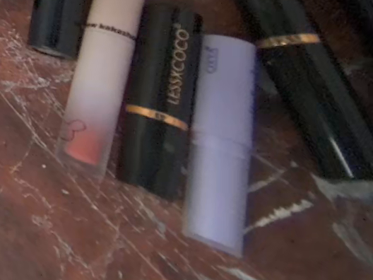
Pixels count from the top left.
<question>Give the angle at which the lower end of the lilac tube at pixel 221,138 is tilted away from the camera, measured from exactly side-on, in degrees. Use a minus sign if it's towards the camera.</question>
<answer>-8</answer>
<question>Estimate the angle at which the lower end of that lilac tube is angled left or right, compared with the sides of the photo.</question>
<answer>2 degrees left</answer>
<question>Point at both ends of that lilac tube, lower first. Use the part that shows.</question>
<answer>217,248 and 225,35</answer>
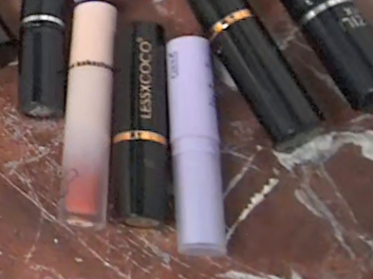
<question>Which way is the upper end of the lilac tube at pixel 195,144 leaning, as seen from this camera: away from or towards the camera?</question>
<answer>Away from the camera</answer>
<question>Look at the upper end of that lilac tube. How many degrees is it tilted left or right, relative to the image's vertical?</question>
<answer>5 degrees left</answer>
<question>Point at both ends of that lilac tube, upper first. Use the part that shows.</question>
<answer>186,36 and 205,256</answer>
